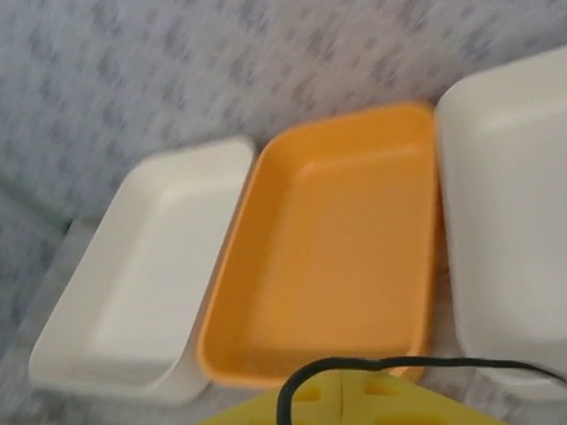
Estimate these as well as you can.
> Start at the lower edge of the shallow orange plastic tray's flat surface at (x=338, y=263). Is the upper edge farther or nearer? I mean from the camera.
Farther.
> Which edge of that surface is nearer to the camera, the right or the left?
Right.
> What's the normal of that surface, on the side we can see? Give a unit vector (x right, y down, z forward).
x=-0.48, y=-0.57, z=-0.67
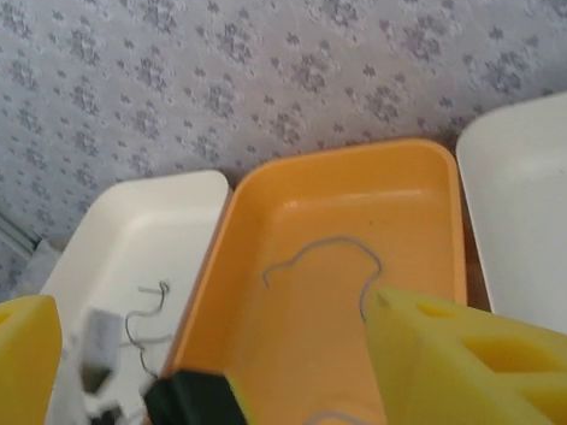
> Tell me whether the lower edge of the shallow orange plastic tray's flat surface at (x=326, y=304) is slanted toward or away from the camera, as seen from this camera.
Toward.
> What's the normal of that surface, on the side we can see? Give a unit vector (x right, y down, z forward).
x=-0.41, y=-0.58, z=-0.70
